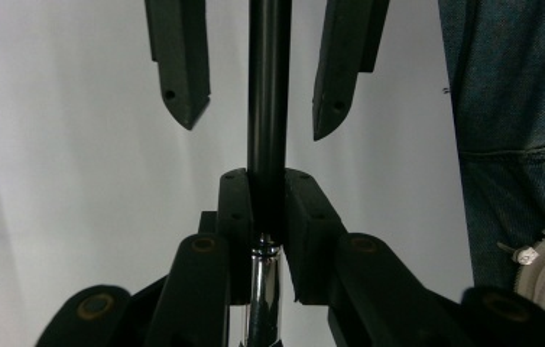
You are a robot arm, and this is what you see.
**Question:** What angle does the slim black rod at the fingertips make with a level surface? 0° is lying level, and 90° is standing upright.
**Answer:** 9 degrees

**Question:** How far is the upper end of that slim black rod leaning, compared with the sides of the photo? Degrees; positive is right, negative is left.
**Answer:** 1

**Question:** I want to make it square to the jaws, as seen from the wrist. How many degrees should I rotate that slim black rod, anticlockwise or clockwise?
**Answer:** 0 degrees

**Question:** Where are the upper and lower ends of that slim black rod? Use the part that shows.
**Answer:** (270, 0) and (266, 242)

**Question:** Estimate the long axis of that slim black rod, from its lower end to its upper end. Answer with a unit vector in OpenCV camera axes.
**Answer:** [0.02, -0.97, -0.25]

